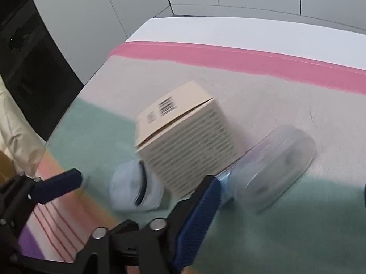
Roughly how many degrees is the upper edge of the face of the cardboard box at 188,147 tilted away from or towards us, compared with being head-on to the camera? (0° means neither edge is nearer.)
towards by 29 degrees

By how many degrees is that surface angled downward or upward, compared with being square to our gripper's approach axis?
down by 12 degrees

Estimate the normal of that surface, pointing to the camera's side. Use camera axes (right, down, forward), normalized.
x=0.16, y=0.44, z=-0.88

